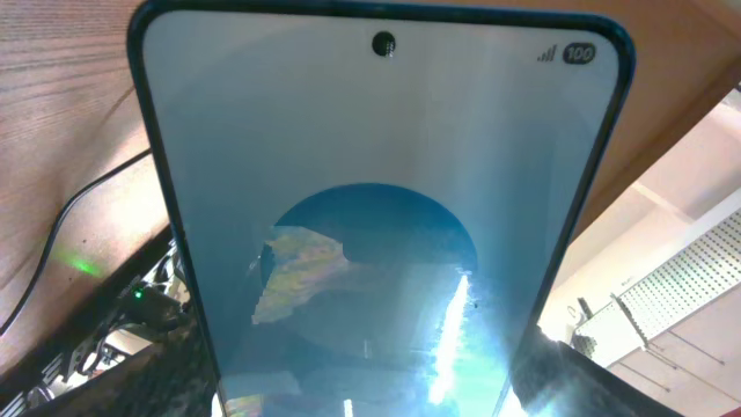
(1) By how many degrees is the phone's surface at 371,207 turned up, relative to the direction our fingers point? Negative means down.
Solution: -1
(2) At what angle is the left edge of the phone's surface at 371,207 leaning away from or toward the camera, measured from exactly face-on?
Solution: 0 degrees.
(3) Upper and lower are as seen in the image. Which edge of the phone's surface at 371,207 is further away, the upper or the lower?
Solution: Lower.
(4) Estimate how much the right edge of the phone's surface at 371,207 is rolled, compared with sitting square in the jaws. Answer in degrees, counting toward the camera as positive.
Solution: 0
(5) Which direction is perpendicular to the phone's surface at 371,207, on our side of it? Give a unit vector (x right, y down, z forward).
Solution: x=-0.01, y=0.46, z=-0.89
